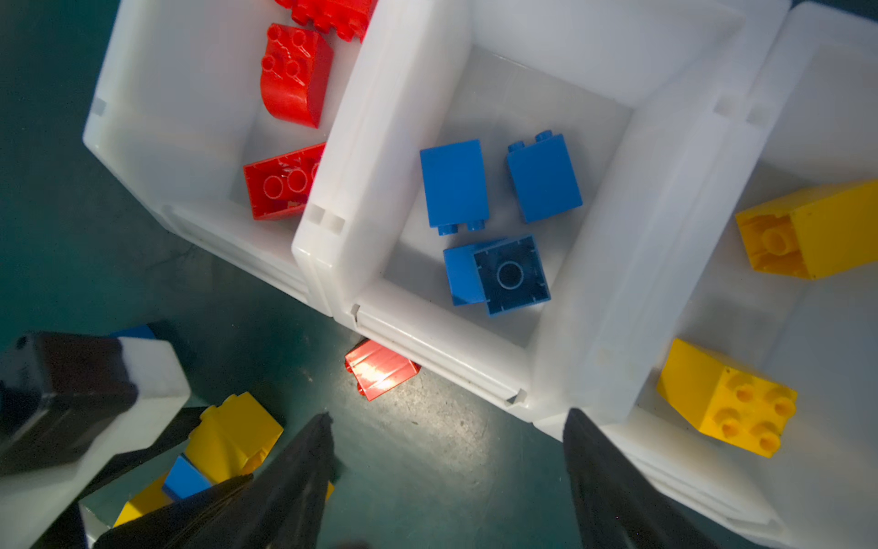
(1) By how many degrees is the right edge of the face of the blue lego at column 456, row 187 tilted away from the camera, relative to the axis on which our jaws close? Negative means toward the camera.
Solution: -8
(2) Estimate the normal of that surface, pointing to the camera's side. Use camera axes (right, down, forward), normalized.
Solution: x=-0.13, y=0.11, z=-0.99
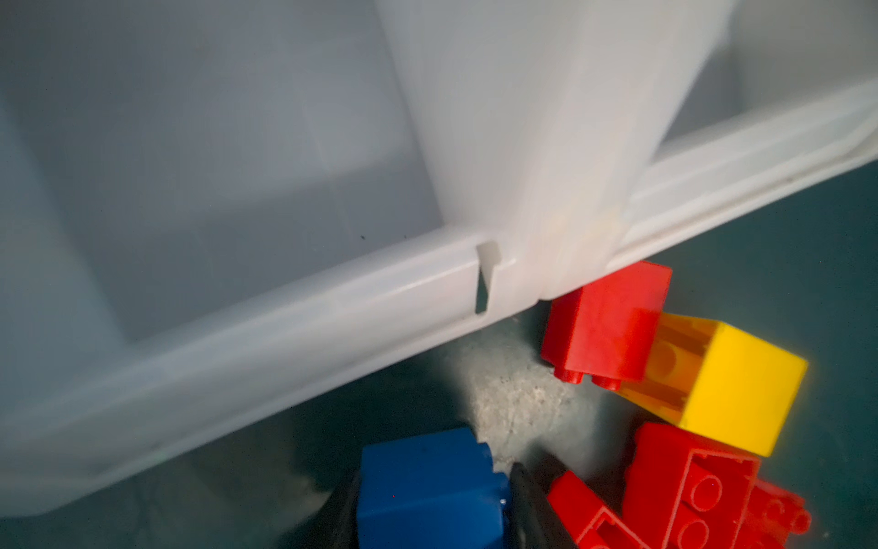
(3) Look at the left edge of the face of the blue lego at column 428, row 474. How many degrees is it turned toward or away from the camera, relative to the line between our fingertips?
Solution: 5 degrees away from the camera
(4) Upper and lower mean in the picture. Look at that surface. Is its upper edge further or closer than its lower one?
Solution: further
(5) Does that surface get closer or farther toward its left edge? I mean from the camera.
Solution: farther
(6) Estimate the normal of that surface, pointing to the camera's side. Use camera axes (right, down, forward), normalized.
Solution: x=-0.08, y=-0.99, z=-0.08
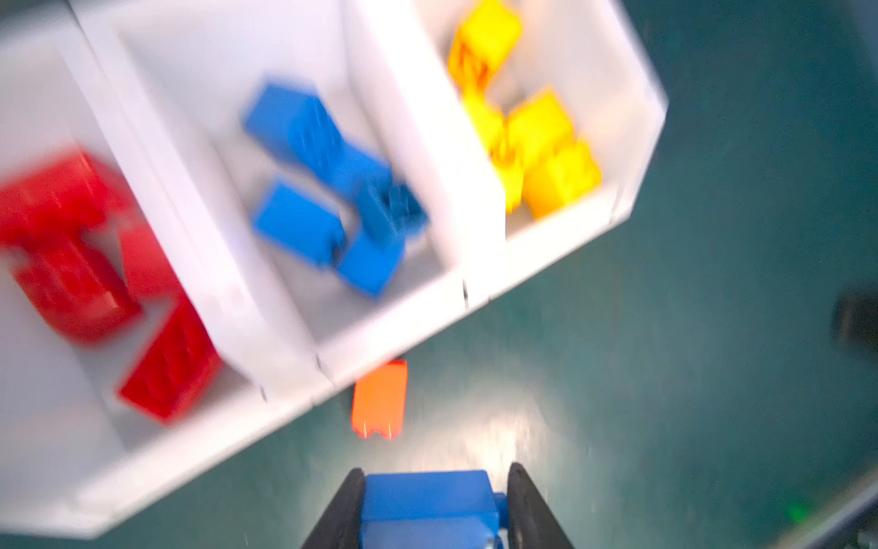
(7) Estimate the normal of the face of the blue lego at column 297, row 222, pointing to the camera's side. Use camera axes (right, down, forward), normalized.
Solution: x=0.13, y=-0.16, z=-0.98
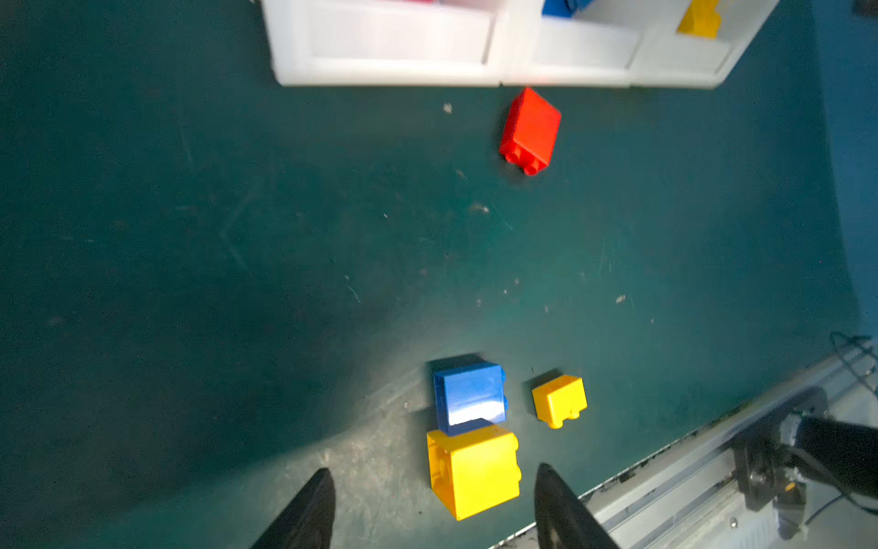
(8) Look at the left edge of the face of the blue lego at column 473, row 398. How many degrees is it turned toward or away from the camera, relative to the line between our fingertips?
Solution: 21 degrees toward the camera
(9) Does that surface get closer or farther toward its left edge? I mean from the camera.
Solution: closer
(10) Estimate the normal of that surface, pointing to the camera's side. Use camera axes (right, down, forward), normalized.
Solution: x=0.38, y=-0.13, z=-0.92
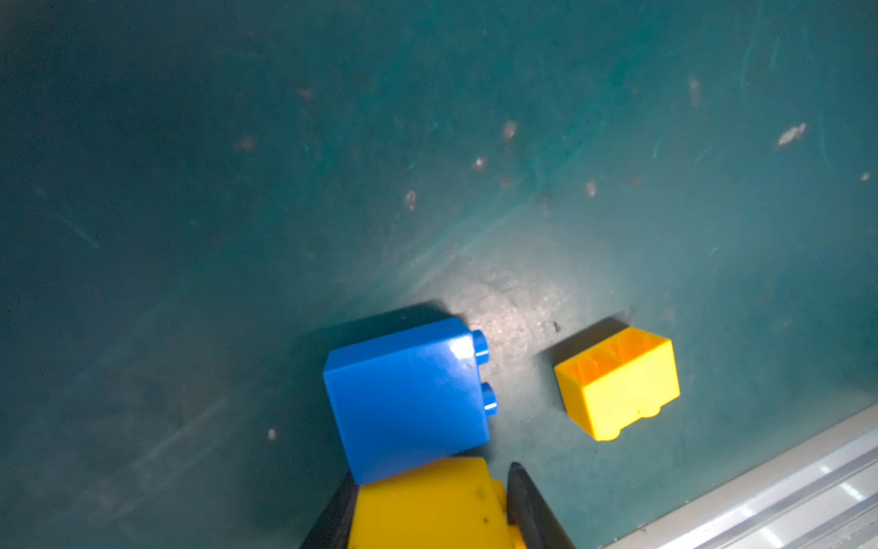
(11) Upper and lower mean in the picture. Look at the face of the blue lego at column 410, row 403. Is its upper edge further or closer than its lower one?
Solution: closer
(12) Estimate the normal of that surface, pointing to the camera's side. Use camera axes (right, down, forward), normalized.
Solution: x=0.16, y=0.15, z=-0.97
